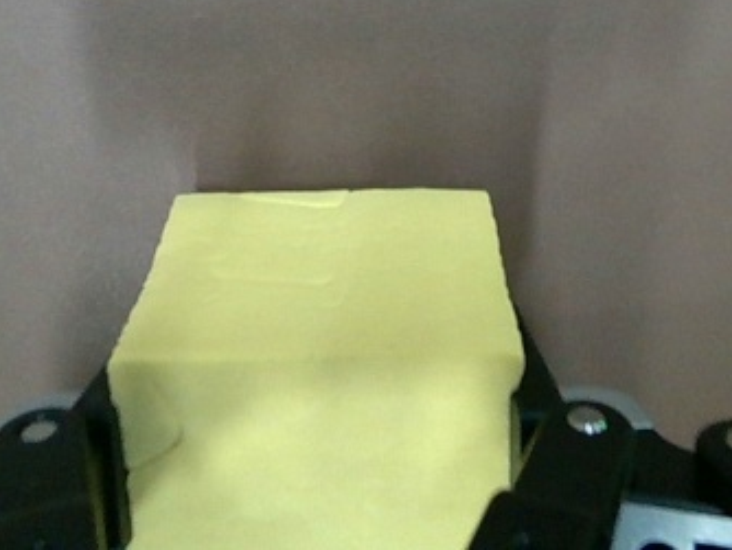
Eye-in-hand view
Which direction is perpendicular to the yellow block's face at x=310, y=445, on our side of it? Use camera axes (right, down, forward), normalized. [0.01, 0.45, -0.89]
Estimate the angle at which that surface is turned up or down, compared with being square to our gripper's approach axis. down by 4 degrees
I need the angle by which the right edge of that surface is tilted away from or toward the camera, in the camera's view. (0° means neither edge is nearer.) toward by 3 degrees
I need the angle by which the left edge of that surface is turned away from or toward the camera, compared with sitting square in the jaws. toward by 1 degree
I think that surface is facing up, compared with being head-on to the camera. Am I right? no
